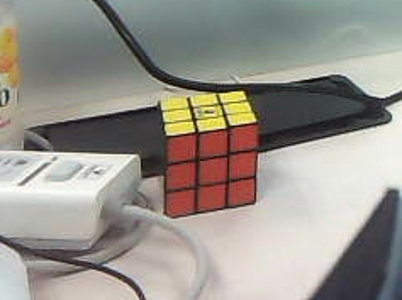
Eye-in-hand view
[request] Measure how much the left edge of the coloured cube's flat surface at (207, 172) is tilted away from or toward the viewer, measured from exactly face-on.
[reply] Toward the viewer by 10°.
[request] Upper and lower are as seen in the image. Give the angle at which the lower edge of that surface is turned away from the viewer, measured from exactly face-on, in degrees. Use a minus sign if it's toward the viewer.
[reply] 27
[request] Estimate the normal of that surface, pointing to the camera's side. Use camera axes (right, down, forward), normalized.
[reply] [0.14, 0.43, -0.89]
